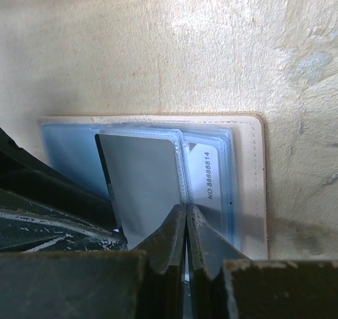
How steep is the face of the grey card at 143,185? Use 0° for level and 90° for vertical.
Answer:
4 degrees
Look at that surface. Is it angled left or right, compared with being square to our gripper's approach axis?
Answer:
left
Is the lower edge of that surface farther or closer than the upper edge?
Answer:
farther
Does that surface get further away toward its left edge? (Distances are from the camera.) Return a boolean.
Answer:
true
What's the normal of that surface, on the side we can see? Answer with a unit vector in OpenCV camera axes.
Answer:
(-0.55, 0.34, -0.76)
